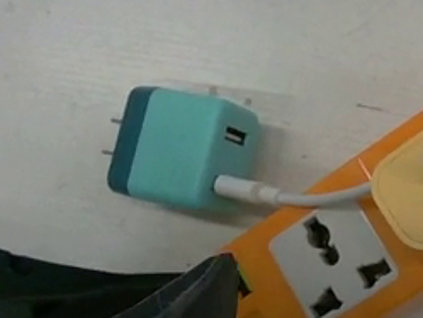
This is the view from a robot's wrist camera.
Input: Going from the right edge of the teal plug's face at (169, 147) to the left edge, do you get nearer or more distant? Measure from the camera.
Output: more distant
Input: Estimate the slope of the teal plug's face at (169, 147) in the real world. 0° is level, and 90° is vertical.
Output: 9 degrees
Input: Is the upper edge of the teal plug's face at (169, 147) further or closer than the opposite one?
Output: further
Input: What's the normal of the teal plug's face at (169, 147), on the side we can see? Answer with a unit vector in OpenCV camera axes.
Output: [-0.45, -0.19, -0.87]
